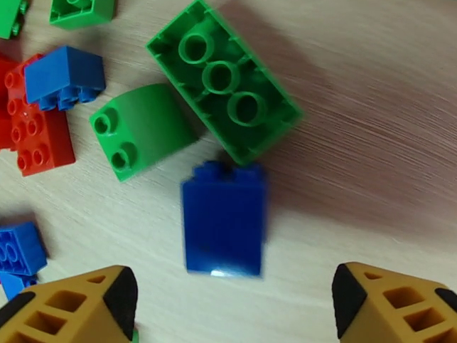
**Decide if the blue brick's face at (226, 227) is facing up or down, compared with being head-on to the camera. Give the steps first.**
Normal (right, down, forward): (-0.16, 0.14, -0.98)
Result: down

